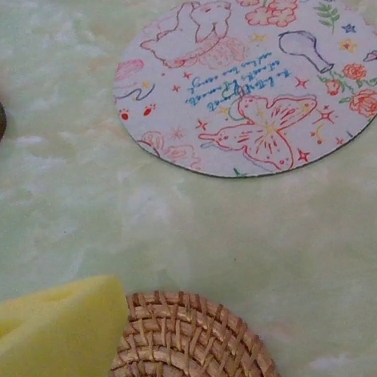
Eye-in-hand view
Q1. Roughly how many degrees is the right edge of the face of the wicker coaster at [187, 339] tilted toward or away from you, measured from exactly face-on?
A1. 19 degrees toward me

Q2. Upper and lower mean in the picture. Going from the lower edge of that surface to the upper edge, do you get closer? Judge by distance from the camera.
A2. no

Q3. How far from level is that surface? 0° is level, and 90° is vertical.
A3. 1 degree

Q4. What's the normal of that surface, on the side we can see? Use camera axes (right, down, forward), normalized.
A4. x=-0.30, y=-0.54, z=-0.79

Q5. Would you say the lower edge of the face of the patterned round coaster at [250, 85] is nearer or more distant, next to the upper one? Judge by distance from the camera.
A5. nearer

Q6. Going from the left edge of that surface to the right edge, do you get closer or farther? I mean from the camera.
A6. closer

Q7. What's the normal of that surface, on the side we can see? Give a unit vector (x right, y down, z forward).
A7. x=-0.29, y=-0.54, z=-0.79

